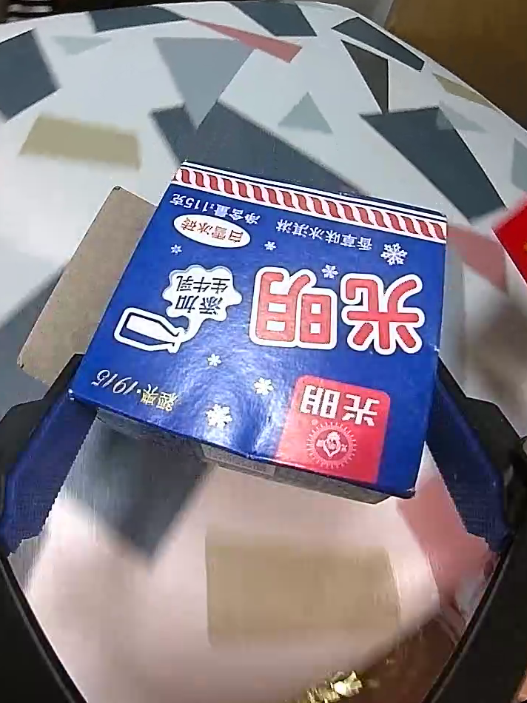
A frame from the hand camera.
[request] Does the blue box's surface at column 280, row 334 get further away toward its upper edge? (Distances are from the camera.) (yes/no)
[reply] Yes
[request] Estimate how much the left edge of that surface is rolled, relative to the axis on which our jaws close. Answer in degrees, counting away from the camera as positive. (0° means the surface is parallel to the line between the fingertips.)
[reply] 1
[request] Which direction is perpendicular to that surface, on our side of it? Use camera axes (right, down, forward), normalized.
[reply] x=0.03, y=-0.35, z=-0.94
